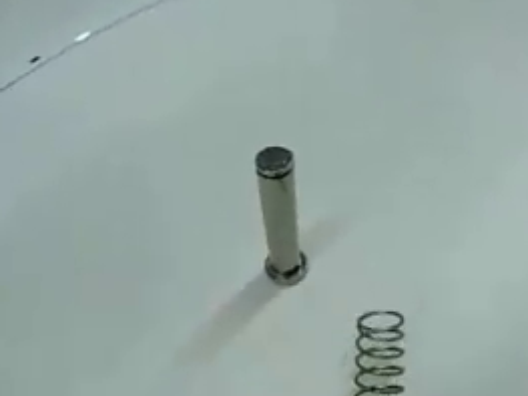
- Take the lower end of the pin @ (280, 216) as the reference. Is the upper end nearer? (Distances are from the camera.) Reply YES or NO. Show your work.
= Ends: upper (273, 146); lower (288, 284)
Axis, lower to upper (right, down, forward): [-0.10, -0.68, -0.73]
Result: YES
